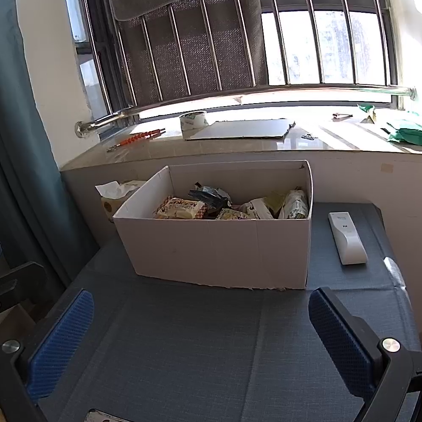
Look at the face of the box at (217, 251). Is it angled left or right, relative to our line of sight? left
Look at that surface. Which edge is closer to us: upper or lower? upper
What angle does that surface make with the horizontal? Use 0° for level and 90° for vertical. 89°
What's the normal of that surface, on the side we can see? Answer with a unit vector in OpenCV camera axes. (-0.26, 0.51, -0.82)
